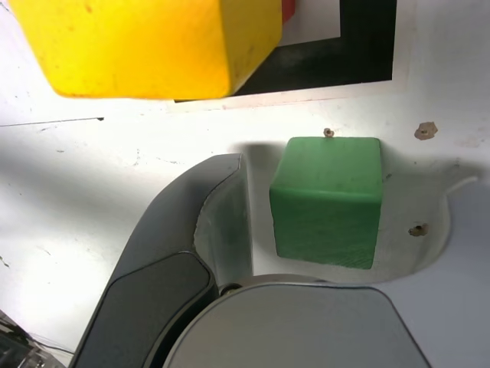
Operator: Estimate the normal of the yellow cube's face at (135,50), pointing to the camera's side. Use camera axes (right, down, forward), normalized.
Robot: [-0.28, 0.58, -0.77]
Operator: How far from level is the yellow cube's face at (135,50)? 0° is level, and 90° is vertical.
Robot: 2 degrees
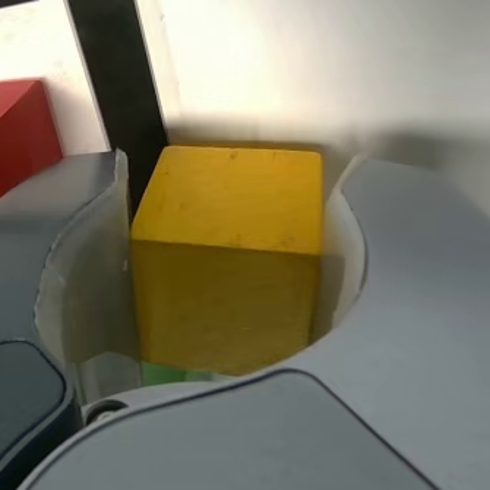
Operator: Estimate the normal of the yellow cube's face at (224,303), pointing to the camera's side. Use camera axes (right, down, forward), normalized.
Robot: [-0.09, 0.54, -0.84]
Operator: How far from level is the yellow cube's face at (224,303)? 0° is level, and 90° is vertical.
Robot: 5 degrees
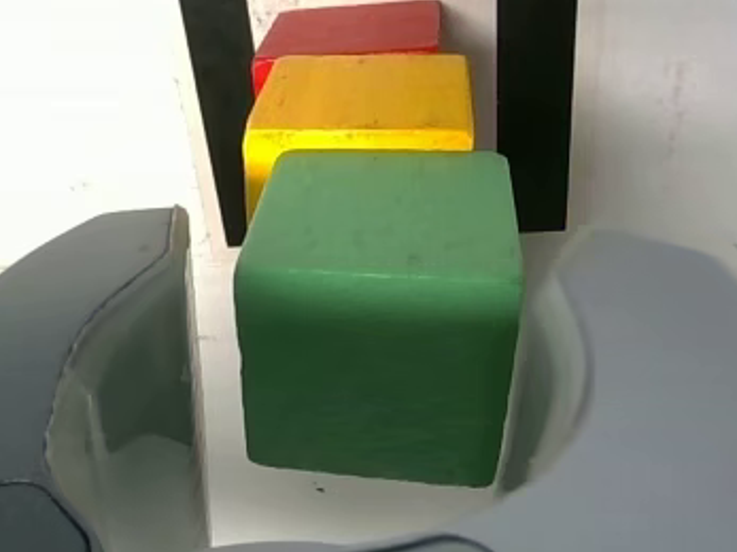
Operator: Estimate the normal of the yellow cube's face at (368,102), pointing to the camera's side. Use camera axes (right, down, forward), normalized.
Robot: [0.00, -0.82, -0.57]
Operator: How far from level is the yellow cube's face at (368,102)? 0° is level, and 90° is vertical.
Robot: 88 degrees
